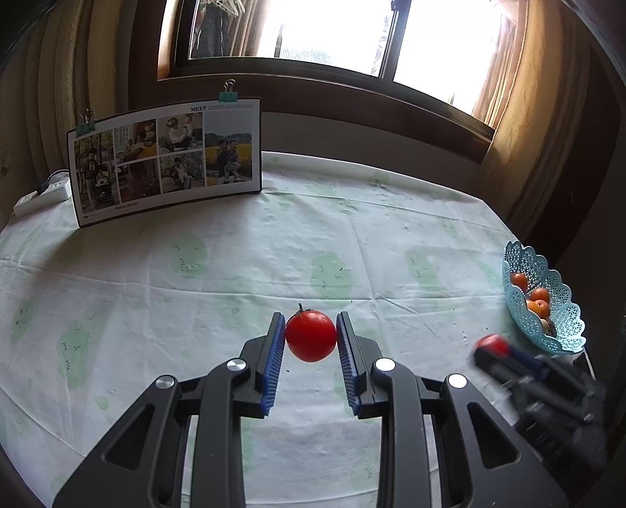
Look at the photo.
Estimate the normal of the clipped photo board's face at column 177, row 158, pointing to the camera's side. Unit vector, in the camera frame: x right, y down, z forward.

(0.47, 0.41, -0.78)

